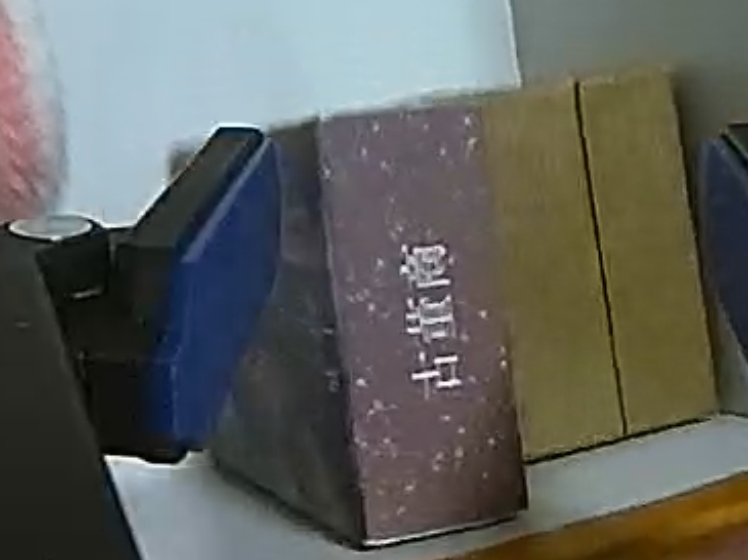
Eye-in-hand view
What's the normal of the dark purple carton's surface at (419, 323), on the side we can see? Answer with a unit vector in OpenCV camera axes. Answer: x=0.35, y=-0.01, z=-0.94
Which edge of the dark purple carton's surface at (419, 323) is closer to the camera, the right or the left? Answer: left
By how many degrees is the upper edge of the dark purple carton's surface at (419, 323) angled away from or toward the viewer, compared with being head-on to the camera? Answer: 1° toward
